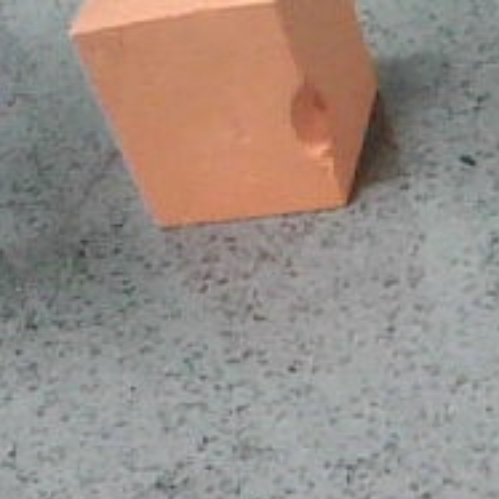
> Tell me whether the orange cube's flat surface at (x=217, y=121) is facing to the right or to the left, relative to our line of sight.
left
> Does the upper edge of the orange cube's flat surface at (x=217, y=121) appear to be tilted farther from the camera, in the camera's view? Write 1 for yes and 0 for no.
0
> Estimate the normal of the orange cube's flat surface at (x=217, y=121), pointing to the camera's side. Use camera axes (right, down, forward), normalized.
[-0.22, 0.62, -0.76]
